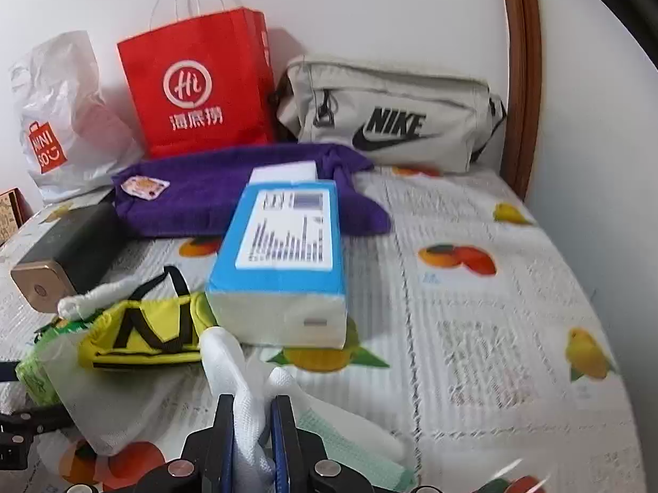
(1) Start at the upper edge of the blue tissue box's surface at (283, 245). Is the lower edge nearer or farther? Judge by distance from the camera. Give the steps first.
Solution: Normal (right, down, forward): (0.02, -0.80, -0.60)
Result: Nearer
